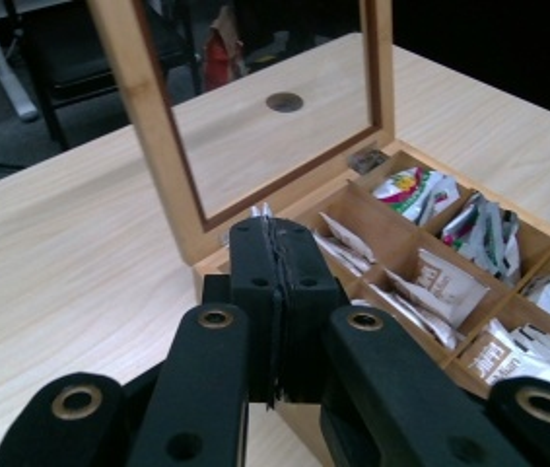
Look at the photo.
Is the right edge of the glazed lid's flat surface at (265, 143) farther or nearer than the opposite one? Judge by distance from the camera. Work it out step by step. Normal (right, down, forward): x=0.66, y=0.21, z=-0.72
Result: Farther
